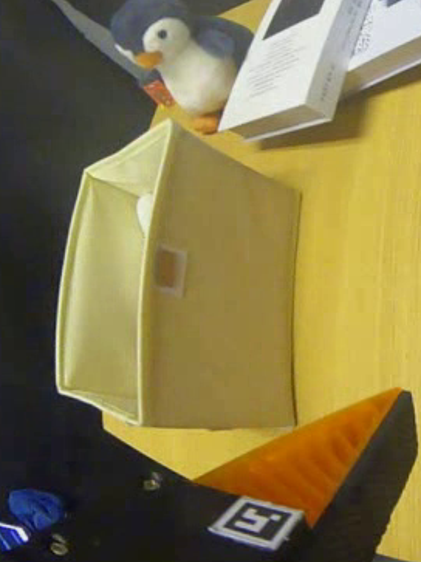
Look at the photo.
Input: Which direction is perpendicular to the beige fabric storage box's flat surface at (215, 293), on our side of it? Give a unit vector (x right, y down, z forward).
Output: [0.64, -0.07, -0.77]
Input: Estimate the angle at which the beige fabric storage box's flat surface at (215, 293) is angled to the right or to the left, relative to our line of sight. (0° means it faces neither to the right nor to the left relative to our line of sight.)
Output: Right by 40°
